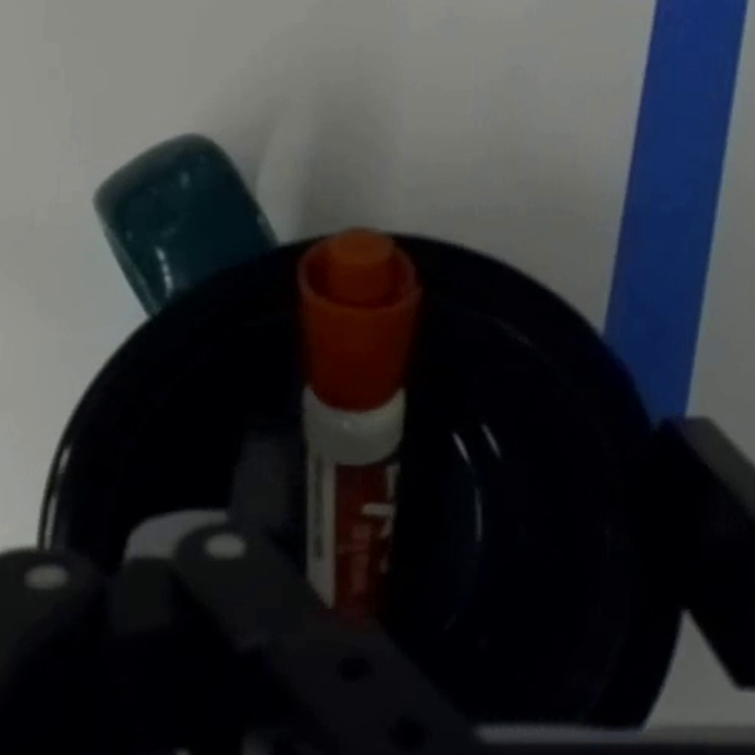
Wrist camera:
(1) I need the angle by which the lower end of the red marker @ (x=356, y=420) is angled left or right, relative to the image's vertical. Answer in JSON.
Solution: {"direction": "left", "degrees": 2}
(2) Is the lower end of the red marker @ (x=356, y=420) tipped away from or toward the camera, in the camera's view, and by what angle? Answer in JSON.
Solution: {"direction": "away", "degrees": 46}
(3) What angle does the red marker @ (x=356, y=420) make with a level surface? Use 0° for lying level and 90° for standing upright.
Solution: 45 degrees
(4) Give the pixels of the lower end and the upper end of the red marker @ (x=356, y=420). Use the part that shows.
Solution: (x=348, y=614) and (x=364, y=229)
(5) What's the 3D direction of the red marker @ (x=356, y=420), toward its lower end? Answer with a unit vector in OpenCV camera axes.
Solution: (-0.04, 0.74, 0.67)
